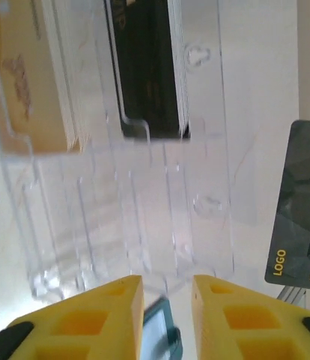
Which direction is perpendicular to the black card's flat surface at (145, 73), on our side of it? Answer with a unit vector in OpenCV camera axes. x=-0.53, y=0.25, z=-0.81
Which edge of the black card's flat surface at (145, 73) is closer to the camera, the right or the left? The right edge.
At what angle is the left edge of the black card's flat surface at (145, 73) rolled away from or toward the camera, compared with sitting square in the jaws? Away from the camera by 30 degrees.
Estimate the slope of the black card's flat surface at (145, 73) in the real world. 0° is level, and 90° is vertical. 79 degrees.
